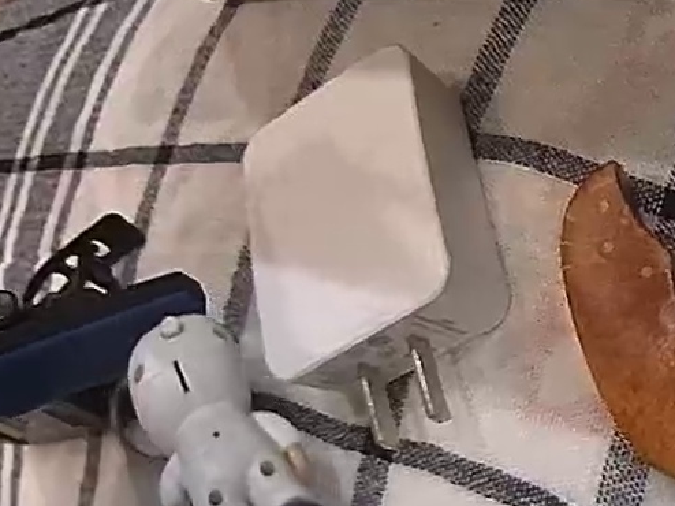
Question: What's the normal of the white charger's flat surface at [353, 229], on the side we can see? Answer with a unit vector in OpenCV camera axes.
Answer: (-0.64, -0.25, -0.73)

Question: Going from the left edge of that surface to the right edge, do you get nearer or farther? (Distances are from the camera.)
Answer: Nearer

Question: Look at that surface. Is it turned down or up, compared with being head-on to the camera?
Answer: Up

